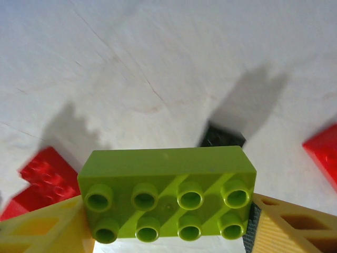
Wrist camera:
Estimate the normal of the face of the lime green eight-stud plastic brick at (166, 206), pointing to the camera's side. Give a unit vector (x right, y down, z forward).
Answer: [0.04, 0.35, -0.94]
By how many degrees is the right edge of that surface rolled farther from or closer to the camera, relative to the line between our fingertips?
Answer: farther by 2 degrees
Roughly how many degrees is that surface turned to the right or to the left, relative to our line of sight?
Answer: right by 2 degrees
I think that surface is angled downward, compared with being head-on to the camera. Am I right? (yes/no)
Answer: yes
